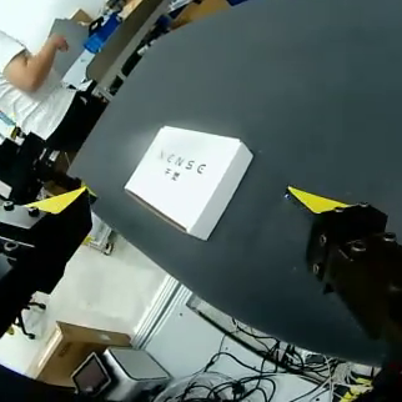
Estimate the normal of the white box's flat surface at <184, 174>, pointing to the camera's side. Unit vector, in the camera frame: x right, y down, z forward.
(-0.58, -0.37, -0.72)
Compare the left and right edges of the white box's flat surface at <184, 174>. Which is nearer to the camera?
Right.
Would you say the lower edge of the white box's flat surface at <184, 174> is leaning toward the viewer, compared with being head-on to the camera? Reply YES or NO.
YES
